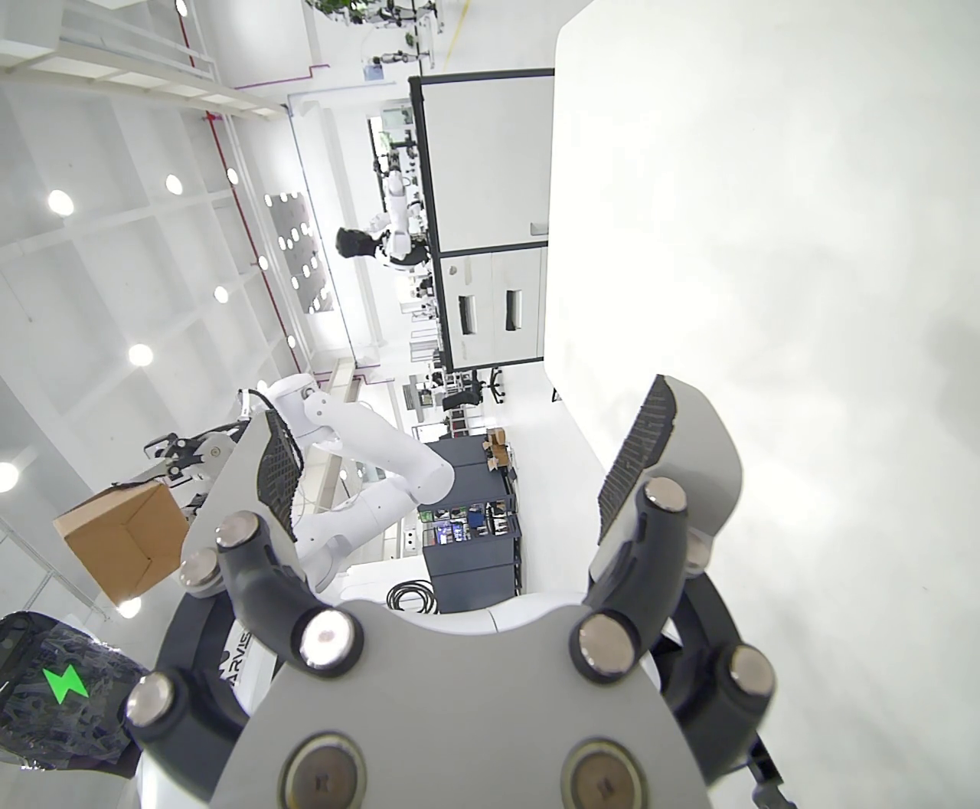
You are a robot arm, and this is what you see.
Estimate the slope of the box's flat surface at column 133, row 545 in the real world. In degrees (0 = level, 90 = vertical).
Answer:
38 degrees
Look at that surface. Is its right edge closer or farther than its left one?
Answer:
farther
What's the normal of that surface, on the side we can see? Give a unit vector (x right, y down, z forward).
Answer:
[0.86, -0.04, -0.51]
